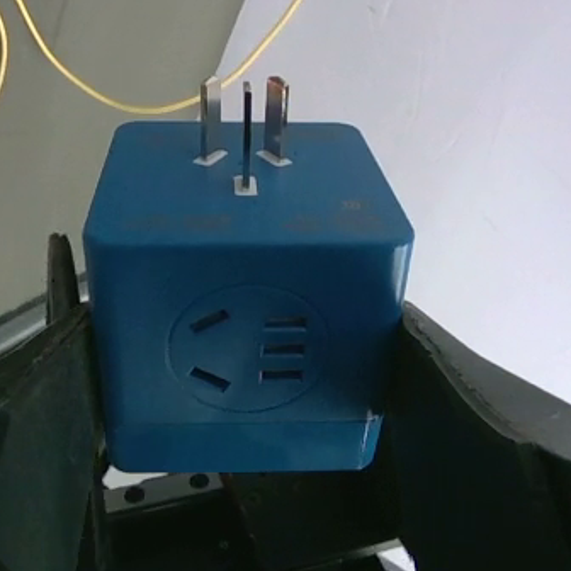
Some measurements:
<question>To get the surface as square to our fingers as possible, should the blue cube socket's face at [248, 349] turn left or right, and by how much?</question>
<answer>Turn it left by 3°</answer>
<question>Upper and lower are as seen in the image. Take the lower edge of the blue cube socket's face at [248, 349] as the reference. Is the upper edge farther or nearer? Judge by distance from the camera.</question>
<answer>Nearer</answer>
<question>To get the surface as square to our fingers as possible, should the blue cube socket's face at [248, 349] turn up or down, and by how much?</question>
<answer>Turn it down by 21°</answer>
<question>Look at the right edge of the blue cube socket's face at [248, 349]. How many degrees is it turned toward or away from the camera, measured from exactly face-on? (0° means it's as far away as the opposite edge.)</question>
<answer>Away by 3°</answer>
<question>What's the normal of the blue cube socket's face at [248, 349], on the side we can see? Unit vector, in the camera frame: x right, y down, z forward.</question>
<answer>[0.09, 0.55, -0.83]</answer>
